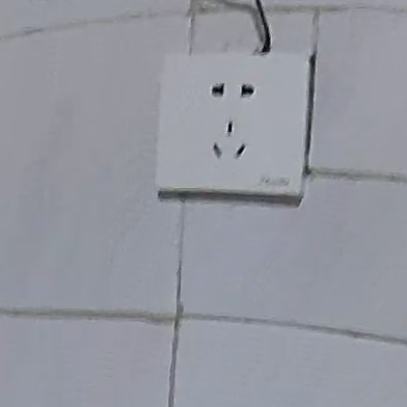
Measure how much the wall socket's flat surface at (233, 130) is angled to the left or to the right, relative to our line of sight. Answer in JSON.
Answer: {"direction": "left", "degrees": 19}
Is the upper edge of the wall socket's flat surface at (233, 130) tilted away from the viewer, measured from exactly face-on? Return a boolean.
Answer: true
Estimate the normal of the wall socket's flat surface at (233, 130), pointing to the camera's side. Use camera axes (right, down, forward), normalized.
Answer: x=-0.35, y=-0.16, z=-0.92
